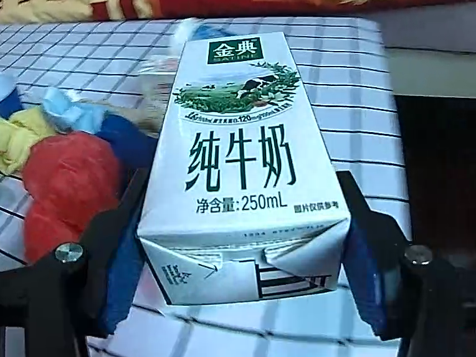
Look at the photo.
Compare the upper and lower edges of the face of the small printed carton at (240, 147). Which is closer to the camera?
The lower edge
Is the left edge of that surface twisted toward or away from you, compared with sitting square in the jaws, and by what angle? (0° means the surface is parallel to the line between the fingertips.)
4° away from me
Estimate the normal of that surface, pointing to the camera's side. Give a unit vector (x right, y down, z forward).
x=-0.07, y=-0.72, z=-0.69
